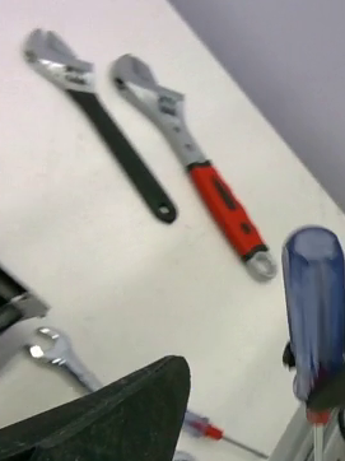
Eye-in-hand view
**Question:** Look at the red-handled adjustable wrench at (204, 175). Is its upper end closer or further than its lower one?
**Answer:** Further

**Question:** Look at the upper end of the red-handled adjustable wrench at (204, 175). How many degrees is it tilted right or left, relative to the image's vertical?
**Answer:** 33 degrees left

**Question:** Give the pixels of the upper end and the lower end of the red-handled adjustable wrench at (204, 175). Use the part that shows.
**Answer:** (125, 53) and (271, 278)

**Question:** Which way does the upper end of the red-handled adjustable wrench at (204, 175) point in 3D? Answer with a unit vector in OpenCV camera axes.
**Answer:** (-0.50, -0.82, 0.28)

